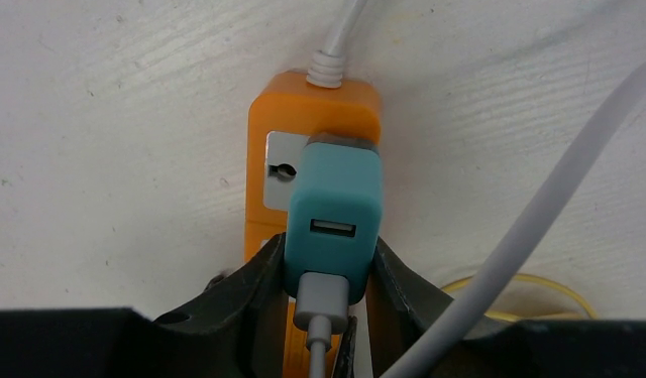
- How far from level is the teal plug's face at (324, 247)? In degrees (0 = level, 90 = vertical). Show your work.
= Normal (right, down, forward): (-0.07, 0.42, -0.90)
Up: (-0.16, 0.44, -0.89)
Result: 6°
